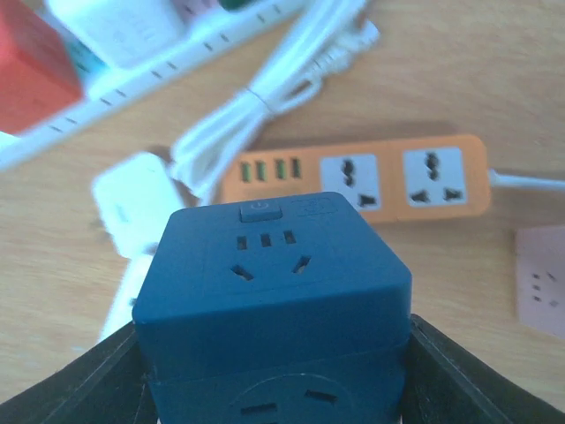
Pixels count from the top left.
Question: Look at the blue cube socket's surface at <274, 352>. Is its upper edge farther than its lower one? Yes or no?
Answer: no

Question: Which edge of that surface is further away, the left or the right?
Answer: right

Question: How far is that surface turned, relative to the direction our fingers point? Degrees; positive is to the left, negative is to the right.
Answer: -8

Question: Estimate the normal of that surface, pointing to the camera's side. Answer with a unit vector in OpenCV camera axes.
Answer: x=0.13, y=0.32, z=-0.94

